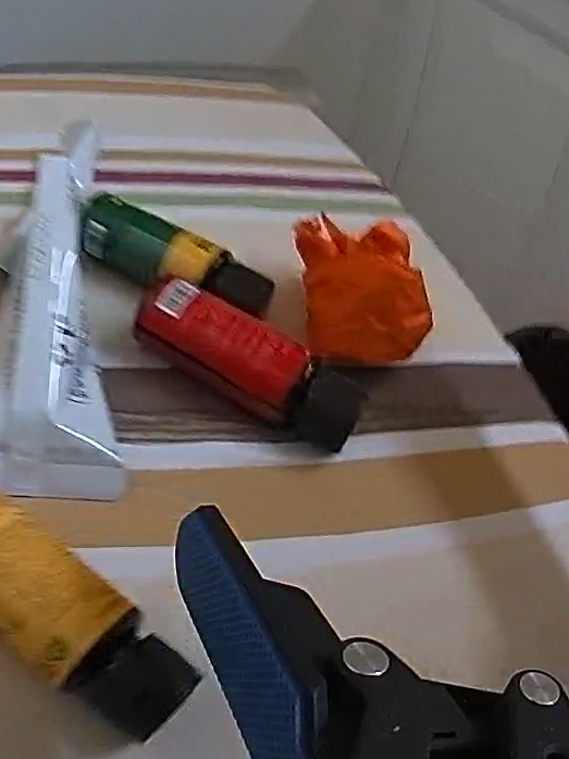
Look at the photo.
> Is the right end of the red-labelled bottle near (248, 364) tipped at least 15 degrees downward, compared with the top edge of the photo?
Yes.
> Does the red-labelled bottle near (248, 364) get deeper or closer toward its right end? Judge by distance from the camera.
Closer.
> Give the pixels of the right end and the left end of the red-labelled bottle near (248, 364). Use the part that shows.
(351, 431) and (142, 300)
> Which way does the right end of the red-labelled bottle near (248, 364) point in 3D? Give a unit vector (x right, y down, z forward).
[0.85, 0.52, -0.09]
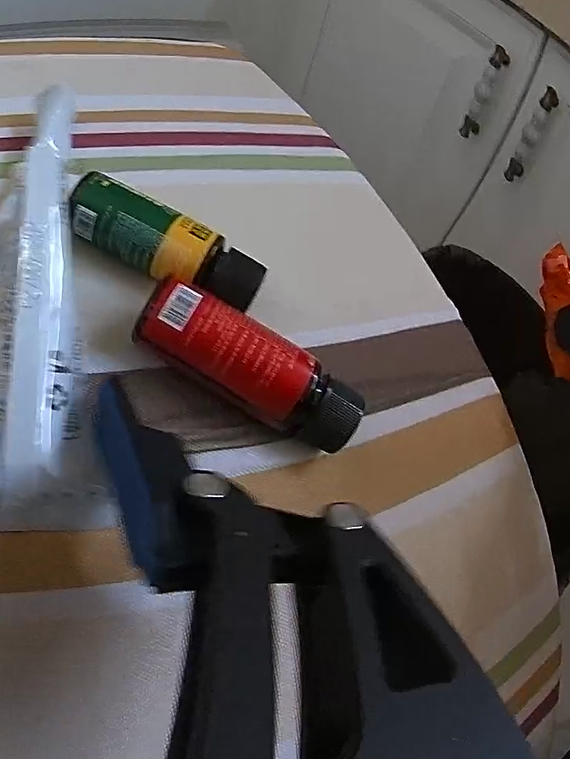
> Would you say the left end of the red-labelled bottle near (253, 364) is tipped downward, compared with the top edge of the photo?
No.
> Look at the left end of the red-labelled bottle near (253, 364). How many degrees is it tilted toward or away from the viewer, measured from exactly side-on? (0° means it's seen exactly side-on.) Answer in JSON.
{"direction": "toward", "degrees": 8}
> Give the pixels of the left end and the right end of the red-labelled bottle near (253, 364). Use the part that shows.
(150, 297) and (353, 433)
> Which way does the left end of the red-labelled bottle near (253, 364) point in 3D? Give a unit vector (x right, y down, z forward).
[-0.82, -0.54, -0.20]
